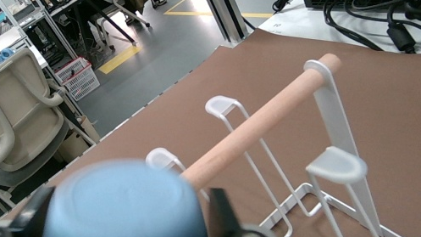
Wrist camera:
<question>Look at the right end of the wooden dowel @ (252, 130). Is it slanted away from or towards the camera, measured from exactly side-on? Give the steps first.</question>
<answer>Ends: right (320, 73); left (188, 183)
Axis, left to right (right, down, forward): x=0.74, y=-0.59, z=0.31
Result: Away.</answer>
